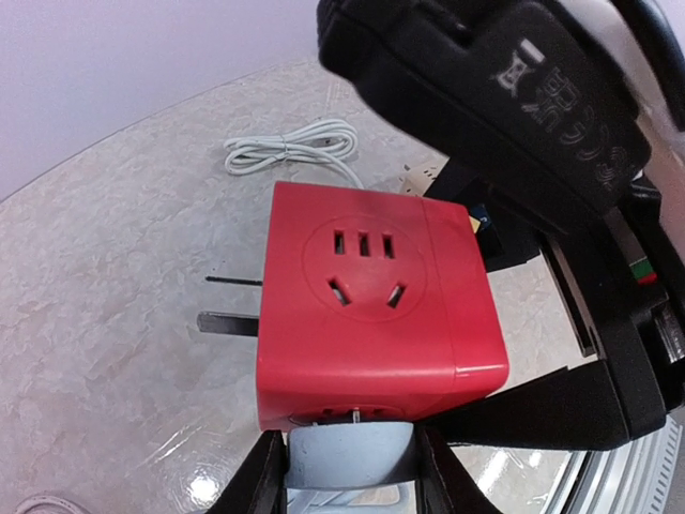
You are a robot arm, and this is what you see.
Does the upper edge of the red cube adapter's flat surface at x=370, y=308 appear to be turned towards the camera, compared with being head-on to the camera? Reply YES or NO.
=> NO
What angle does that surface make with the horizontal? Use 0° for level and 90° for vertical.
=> 1°
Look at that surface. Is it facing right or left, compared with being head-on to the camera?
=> right
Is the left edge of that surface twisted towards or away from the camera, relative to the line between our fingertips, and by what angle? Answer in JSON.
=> {"direction": "towards", "degrees": 10}
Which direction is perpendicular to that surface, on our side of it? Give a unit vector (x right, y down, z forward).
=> (0.15, -0.60, -0.79)
